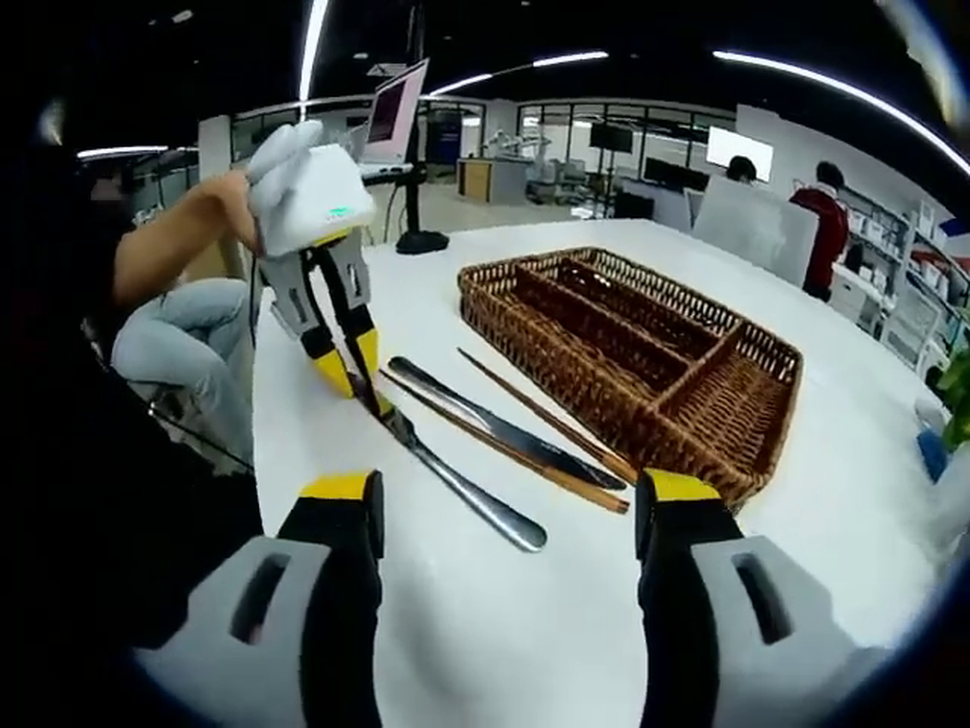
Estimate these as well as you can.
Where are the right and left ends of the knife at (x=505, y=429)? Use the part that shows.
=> (x=622, y=492) and (x=391, y=358)
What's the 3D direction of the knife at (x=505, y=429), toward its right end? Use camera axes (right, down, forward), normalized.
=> (0.78, 0.40, -0.48)
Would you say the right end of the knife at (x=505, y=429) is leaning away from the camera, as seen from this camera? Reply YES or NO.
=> NO
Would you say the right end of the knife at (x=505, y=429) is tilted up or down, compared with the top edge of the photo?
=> down
